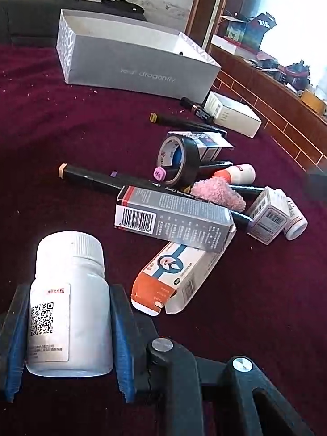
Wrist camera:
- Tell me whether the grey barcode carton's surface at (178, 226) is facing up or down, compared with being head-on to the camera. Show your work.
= Normal (right, down, forward): (-0.08, 0.56, -0.83)
Result: Down
